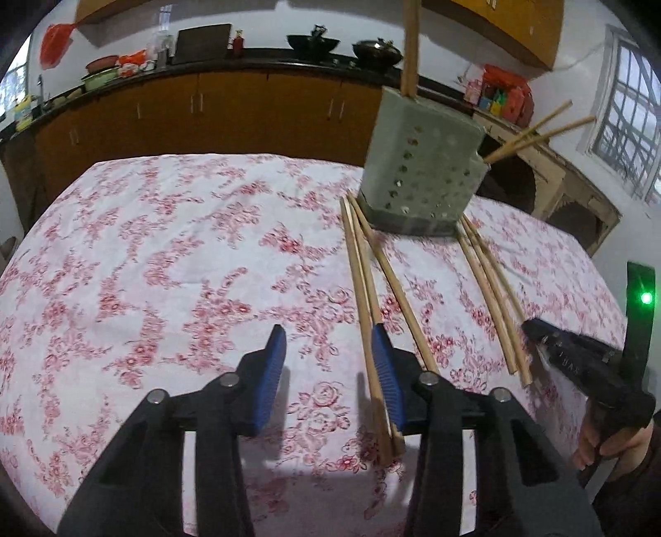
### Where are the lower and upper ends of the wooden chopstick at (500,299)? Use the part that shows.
(527,385) and (461,216)

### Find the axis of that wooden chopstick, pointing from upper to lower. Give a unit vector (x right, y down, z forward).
[-0.08, 0.70, -0.71]

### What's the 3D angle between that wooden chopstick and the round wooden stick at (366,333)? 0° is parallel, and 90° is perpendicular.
9°

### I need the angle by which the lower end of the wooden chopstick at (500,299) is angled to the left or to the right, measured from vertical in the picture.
right by 21°

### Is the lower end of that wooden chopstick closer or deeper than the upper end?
closer

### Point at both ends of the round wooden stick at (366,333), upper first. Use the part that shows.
(342,198) and (385,467)

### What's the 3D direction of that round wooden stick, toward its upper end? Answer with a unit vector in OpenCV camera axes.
[-0.07, -0.74, 0.67]

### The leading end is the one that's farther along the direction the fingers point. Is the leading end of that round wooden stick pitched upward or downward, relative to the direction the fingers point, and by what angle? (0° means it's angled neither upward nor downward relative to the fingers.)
up by 33°

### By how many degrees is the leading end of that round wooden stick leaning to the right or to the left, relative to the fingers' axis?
left by 4°

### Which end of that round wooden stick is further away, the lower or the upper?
upper

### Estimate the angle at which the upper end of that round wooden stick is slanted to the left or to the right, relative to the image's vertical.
left by 9°

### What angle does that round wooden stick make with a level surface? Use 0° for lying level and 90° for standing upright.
1°

